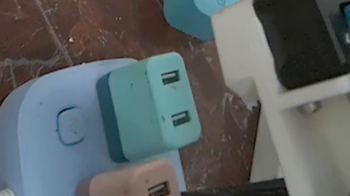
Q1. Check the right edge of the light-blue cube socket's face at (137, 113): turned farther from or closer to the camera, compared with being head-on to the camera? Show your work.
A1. Normal (right, down, forward): [-0.61, 0.18, -0.77]
Result: closer

